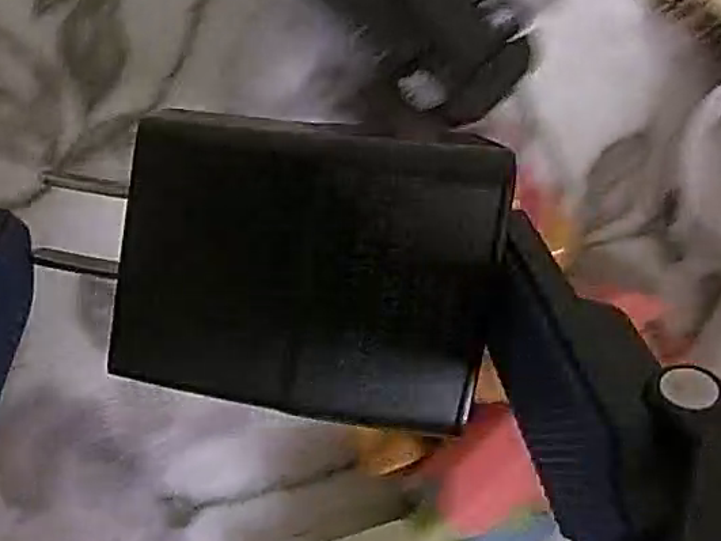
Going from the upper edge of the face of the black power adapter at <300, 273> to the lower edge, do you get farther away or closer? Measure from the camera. Farther away.
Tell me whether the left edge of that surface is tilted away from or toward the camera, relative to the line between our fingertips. Away.
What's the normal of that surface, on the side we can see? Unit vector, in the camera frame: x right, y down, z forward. x=-0.01, y=0.20, z=-0.98
